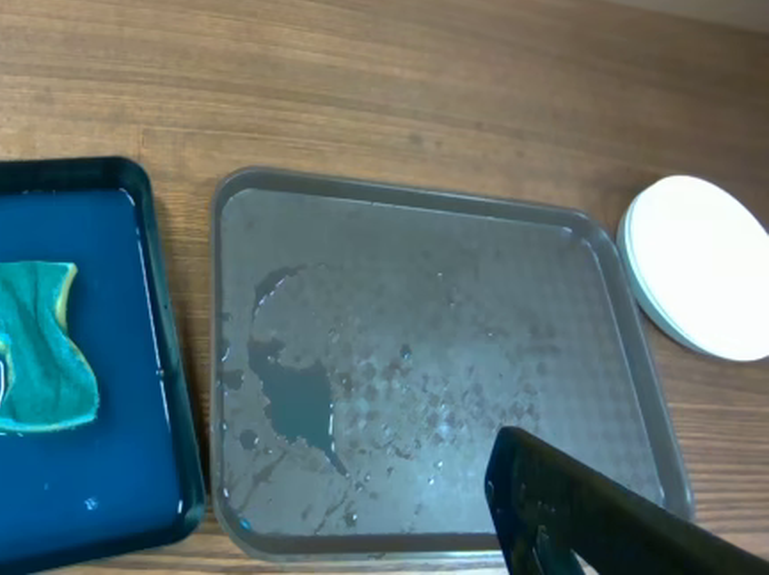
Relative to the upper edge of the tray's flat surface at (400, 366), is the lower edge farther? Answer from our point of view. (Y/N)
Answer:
N
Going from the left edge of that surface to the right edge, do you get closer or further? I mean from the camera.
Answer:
further
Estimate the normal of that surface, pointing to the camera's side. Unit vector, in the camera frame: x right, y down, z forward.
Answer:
x=0.49, y=-0.33, z=-0.81
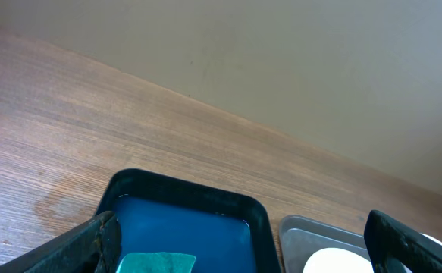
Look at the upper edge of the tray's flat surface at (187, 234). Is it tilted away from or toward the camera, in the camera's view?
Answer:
away from the camera
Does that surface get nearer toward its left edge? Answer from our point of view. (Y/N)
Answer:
Y
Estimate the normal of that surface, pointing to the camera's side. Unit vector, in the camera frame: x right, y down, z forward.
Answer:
x=0.37, y=-0.78, z=-0.50
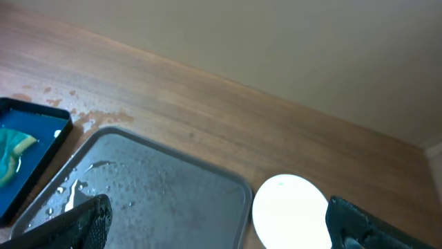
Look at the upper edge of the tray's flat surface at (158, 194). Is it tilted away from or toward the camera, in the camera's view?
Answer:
away from the camera
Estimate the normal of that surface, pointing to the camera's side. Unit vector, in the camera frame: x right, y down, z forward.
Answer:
x=0.17, y=-0.59, z=-0.79
